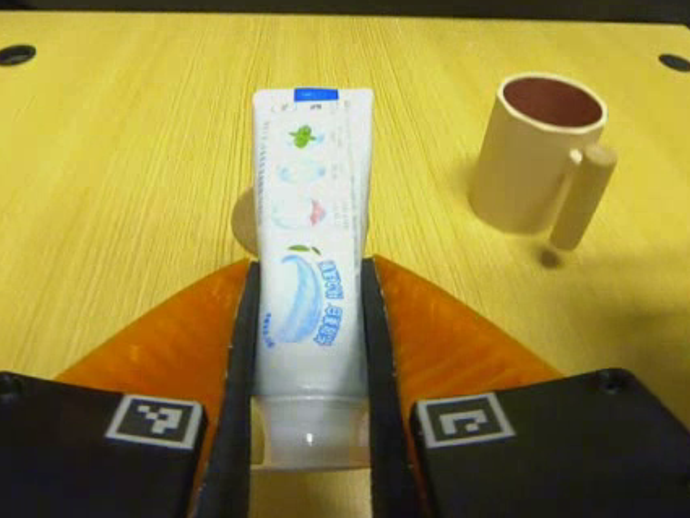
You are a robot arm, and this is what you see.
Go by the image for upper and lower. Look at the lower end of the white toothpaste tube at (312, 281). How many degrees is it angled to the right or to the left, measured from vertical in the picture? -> 1° left.
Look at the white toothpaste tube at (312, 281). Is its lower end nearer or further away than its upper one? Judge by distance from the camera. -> Nearer.
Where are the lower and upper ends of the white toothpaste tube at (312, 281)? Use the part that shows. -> (310, 469) and (315, 88)
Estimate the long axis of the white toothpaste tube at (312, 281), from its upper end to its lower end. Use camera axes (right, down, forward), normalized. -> (0.01, 0.97, -0.24)
